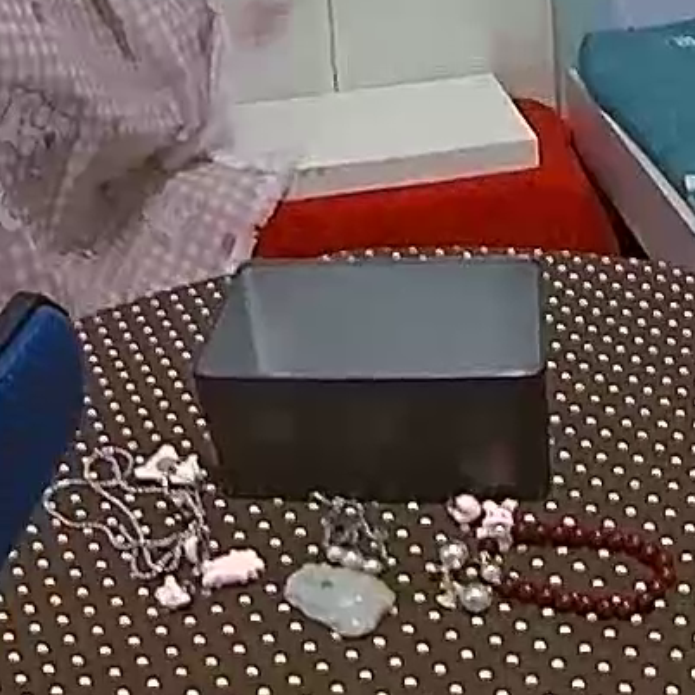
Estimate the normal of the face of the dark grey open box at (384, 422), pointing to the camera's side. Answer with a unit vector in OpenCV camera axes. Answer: x=-0.15, y=0.55, z=-0.82
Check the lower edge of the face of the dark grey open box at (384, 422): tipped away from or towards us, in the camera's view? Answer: away
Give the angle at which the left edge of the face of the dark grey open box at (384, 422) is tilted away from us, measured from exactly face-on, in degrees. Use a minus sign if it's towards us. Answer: 8
